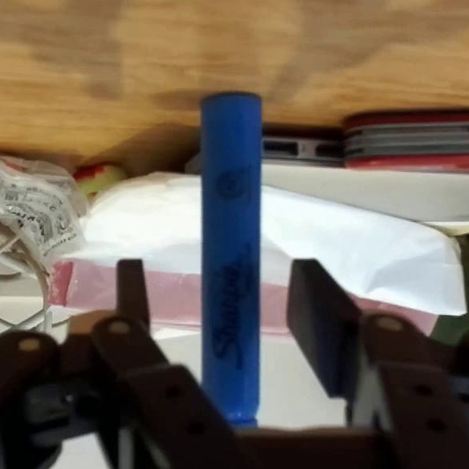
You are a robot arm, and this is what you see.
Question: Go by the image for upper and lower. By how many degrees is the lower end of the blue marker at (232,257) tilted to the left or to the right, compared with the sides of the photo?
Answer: 1° right

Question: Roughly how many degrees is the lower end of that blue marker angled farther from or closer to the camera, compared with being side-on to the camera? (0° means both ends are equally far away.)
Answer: 1° closer

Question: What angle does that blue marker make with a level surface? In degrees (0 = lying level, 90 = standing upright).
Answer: 86°

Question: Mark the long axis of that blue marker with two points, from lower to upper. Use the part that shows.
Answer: (235,426) and (230,93)

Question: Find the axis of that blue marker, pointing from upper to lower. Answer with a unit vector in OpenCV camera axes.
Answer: [0.01, 1.00, -0.05]

